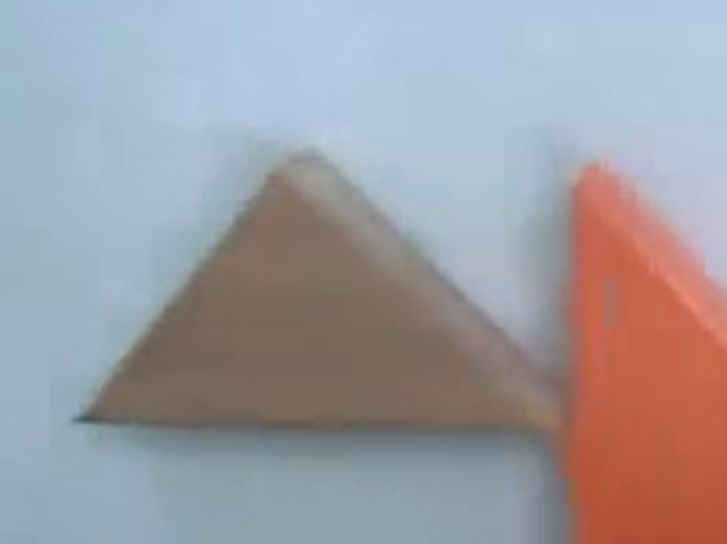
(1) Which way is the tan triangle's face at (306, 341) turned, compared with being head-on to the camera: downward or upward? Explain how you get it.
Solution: Normal (right, down, forward): [-0.37, 0.21, -0.90]
Result: downward
